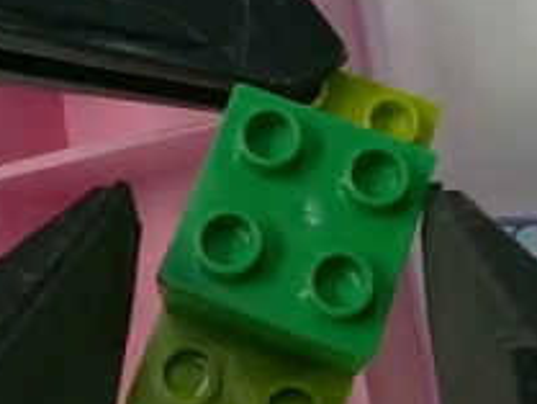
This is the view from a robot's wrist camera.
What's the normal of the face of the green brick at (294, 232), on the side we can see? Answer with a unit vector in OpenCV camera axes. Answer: x=-0.03, y=-0.19, z=-0.98
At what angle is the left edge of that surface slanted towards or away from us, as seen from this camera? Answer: 0 deg
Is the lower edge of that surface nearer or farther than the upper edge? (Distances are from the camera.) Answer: nearer
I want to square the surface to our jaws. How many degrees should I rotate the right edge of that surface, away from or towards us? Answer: turn it towards us by 1 deg
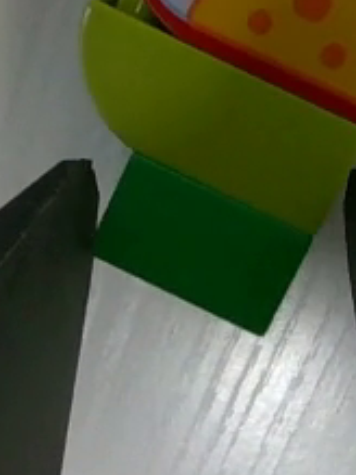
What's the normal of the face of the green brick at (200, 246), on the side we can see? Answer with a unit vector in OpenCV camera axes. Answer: x=-0.21, y=0.38, z=-0.90
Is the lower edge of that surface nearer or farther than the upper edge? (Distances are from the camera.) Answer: farther
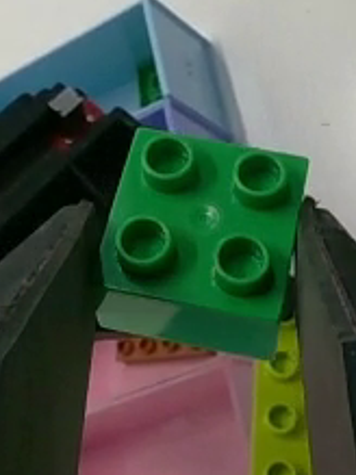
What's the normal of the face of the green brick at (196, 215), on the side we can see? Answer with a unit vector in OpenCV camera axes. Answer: x=-0.02, y=-0.39, z=-0.92
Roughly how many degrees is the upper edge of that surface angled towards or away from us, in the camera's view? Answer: away by 24 deg
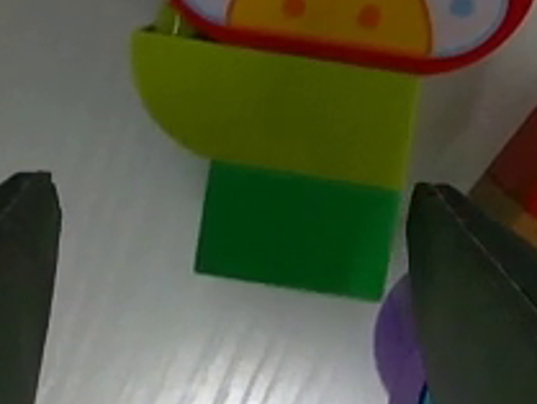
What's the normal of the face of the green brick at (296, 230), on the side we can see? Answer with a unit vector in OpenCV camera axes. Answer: x=-0.03, y=0.24, z=-0.97
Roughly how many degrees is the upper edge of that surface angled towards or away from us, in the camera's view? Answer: towards by 15 deg
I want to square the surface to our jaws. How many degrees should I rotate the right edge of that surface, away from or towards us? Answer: turn it away from us by 4 deg
